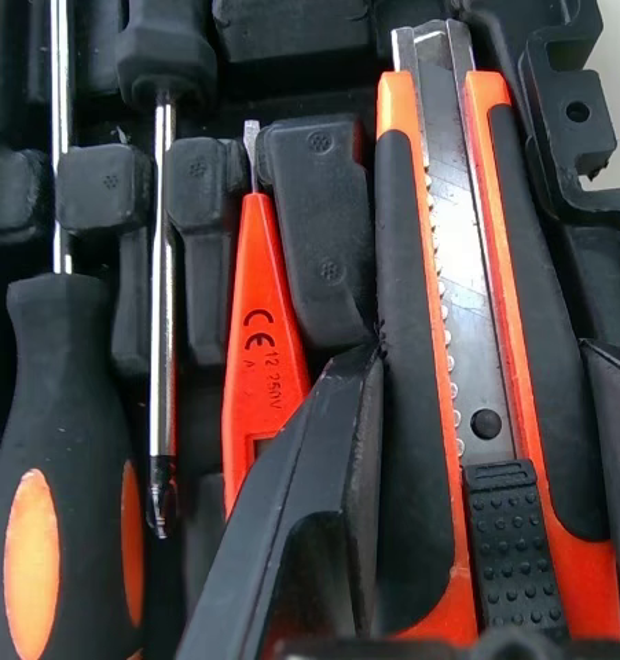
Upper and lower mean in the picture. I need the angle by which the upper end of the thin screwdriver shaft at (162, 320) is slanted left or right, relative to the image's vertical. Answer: 0°
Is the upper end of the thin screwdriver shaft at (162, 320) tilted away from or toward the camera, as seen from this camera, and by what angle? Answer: Away by 16°
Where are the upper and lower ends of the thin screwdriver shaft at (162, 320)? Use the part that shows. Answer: (162, 99) and (164, 538)
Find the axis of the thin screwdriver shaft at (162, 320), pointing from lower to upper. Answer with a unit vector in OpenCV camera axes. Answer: [-0.06, -0.97, 0.23]
